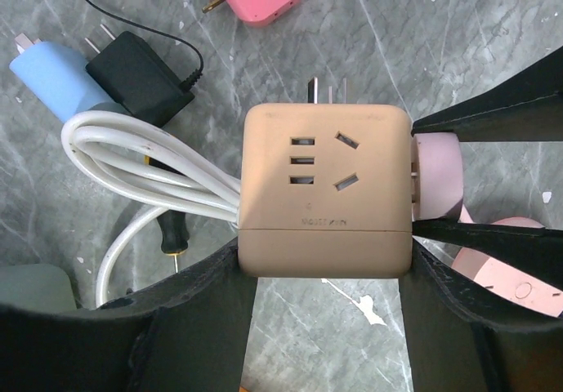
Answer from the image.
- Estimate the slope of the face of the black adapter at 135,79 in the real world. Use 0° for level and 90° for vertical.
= 1 degree
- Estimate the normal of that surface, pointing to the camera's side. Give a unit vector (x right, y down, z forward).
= (-0.05, 0.20, -0.98)
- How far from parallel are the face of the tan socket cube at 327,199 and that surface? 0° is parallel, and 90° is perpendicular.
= 20 degrees
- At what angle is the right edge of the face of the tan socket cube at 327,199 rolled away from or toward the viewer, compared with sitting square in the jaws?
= 1 degree away
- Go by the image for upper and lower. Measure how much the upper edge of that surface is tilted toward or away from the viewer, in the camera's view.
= 7 degrees away
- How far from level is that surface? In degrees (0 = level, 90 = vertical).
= 20 degrees
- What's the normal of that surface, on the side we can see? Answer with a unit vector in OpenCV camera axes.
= (-0.15, -0.13, -0.98)
